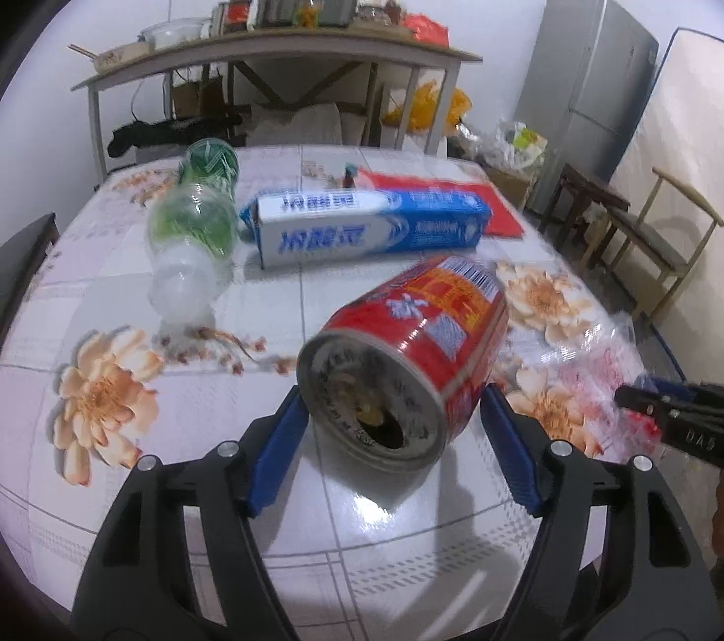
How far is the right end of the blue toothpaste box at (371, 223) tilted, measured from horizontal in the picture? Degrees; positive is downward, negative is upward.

-4

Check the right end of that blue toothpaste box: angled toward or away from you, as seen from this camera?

away from me

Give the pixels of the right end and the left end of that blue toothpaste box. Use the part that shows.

(491, 220) and (251, 236)

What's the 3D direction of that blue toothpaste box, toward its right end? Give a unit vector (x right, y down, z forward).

x=0.94, y=-0.18, z=0.29

